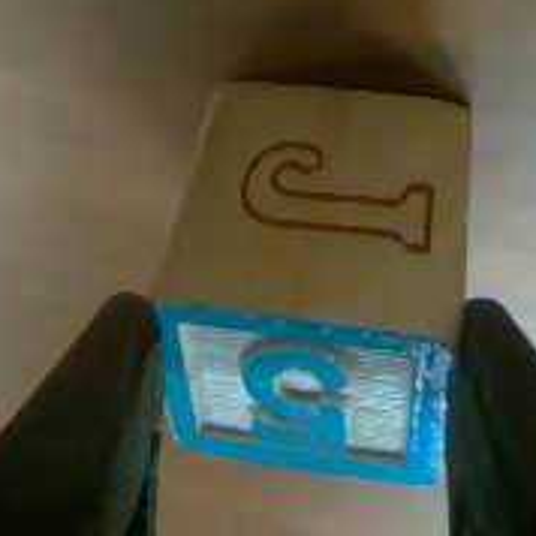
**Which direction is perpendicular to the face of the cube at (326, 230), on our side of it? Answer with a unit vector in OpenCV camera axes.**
[-0.01, -0.58, -0.82]

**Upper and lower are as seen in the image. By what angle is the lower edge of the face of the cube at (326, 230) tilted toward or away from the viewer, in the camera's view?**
Toward the viewer by 37°

